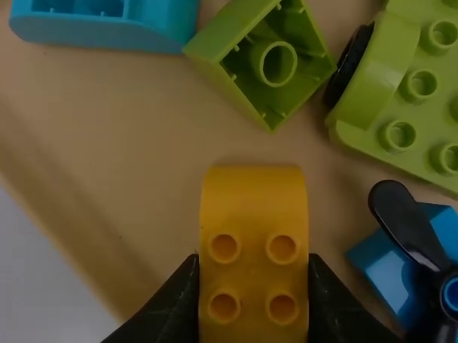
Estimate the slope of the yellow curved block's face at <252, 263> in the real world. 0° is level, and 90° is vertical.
2 degrees
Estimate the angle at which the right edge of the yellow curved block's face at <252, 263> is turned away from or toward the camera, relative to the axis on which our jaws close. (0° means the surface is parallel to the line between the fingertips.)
3 degrees toward
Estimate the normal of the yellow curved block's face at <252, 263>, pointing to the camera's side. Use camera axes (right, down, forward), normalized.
(-0.11, -0.08, -0.99)
